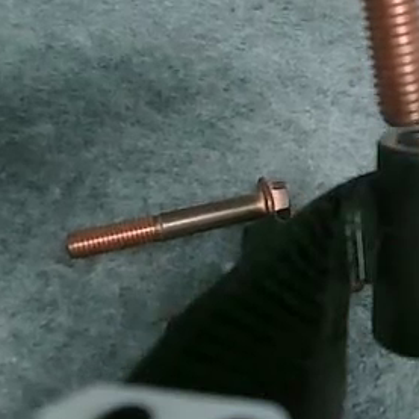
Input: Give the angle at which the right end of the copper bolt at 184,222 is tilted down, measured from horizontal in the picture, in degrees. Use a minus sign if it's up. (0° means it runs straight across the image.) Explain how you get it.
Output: Ends: right 288,198; left 67,248
Result: -13
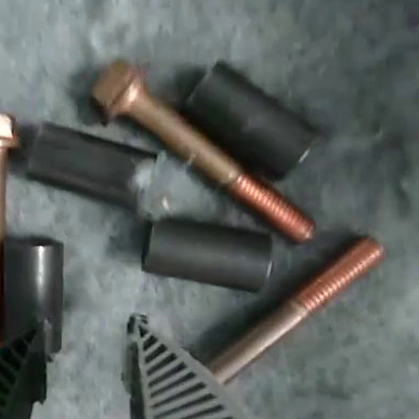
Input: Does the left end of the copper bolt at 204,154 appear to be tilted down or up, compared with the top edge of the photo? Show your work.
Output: Ends: left 100,75; right 312,236
Result: Up
